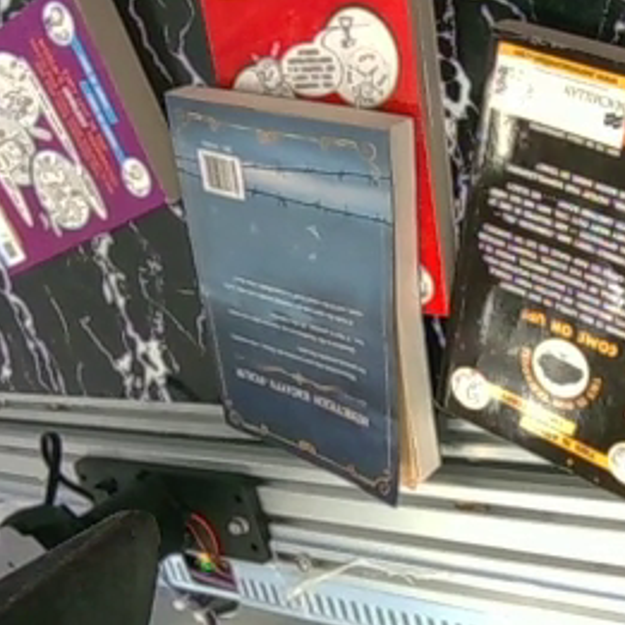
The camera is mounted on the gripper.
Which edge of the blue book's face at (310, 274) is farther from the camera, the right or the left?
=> Left
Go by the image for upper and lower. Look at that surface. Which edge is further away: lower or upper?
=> Lower
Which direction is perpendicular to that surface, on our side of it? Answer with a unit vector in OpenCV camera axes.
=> x=-0.64, y=0.40, z=-0.66
